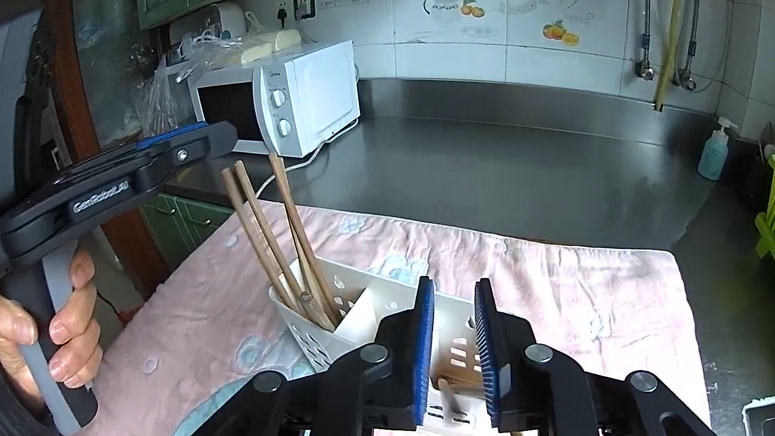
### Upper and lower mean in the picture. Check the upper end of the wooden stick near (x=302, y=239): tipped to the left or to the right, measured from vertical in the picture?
To the left.

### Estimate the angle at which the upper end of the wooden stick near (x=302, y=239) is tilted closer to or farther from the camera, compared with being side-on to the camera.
Closer to the camera by 10 degrees.

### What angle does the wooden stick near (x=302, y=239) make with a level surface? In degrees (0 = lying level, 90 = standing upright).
64 degrees.

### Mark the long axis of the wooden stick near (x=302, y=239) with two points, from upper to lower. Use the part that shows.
(x=272, y=152) and (x=339, y=323)

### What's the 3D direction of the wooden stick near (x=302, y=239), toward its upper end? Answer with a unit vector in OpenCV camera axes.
(-0.32, -0.93, -0.19)

